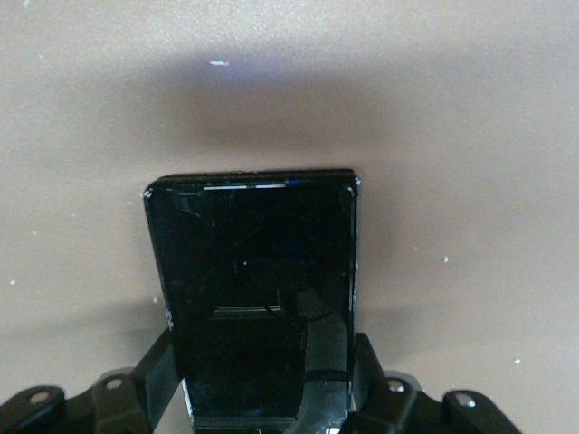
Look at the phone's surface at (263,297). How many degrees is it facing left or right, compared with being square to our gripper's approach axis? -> Left by 2 degrees.
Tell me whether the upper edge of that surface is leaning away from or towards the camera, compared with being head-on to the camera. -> Towards.
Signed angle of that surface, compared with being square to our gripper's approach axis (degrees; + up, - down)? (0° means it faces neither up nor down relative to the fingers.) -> -12
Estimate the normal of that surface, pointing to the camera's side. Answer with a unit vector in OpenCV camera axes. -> (-0.02, 0.32, -0.95)
